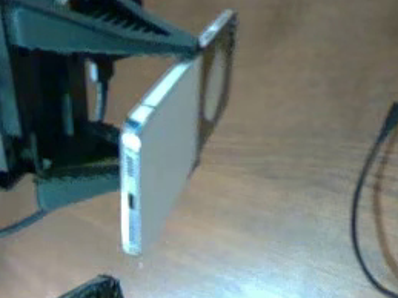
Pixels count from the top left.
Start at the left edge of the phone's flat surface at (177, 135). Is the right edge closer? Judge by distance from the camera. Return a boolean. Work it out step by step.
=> Normal (right, down, forward): [0.95, 0.16, -0.25]
Result: False
